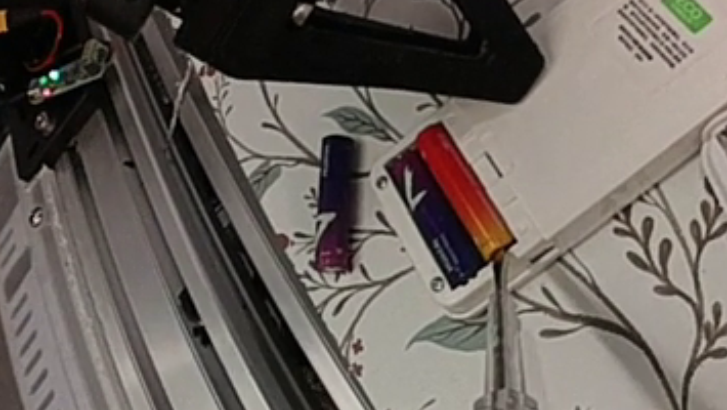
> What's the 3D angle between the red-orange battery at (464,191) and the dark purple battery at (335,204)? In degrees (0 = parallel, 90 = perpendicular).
29°.
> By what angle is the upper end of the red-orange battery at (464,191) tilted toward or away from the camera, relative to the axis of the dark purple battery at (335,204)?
Away from the camera by 7°.
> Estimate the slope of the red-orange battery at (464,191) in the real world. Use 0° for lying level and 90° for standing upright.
2°.
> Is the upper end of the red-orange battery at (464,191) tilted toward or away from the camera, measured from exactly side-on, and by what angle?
Away from the camera by 28°.
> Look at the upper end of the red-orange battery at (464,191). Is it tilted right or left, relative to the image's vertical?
Left.
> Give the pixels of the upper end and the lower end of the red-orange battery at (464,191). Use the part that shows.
(425,129) and (503,253)
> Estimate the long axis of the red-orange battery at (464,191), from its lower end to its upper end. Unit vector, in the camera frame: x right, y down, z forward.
x=-0.40, y=-0.76, z=0.51
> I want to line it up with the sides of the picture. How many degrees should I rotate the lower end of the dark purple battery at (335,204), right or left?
Turn it right by 3°.
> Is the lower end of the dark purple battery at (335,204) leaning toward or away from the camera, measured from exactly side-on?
Toward the camera.
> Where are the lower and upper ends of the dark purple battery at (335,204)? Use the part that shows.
(332,273) and (339,136)
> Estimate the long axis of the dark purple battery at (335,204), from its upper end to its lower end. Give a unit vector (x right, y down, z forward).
x=-0.04, y=0.94, z=-0.33
